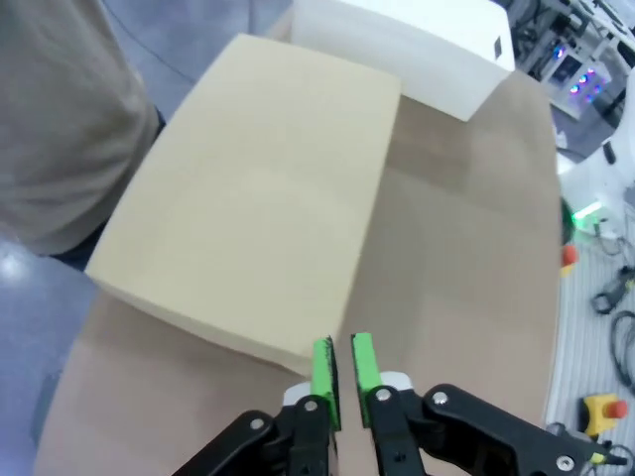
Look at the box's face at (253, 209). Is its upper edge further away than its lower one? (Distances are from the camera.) Yes
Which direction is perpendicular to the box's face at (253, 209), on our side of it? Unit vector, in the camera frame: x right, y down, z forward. x=0.15, y=-0.38, z=-0.91
